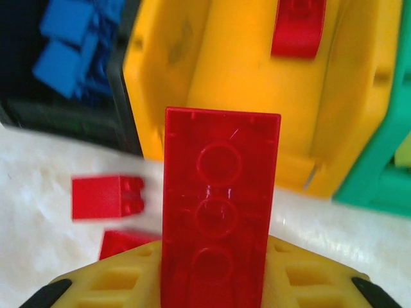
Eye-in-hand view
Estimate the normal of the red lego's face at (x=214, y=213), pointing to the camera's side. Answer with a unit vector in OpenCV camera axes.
(-0.05, 0.13, -0.99)
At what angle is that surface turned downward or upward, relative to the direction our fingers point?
Up by 17°.
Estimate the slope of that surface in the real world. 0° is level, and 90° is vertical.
15°.
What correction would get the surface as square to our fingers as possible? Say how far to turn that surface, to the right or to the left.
Turn it right by 3°.
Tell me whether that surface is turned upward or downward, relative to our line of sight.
Down.
